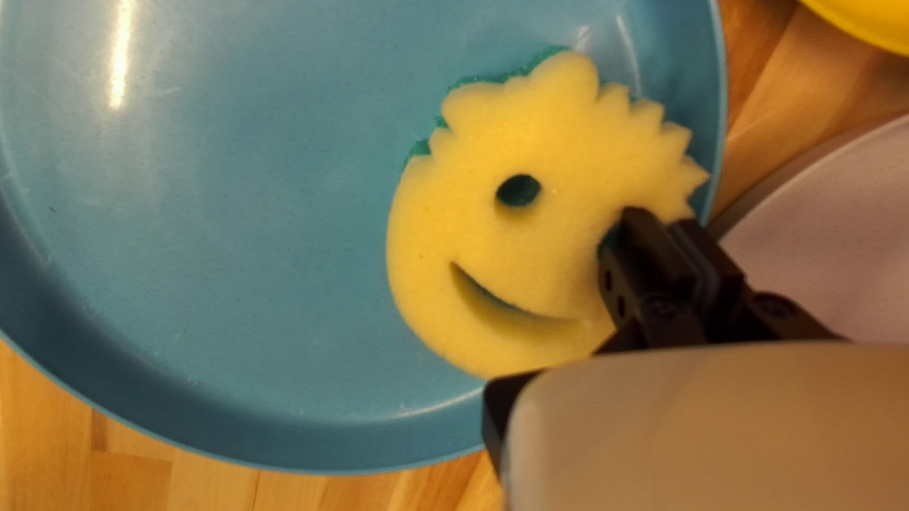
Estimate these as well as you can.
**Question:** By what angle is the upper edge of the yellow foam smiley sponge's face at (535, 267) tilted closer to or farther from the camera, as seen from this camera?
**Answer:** closer by 24°

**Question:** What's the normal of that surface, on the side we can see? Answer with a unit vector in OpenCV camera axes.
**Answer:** [-0.02, 0.38, -0.93]

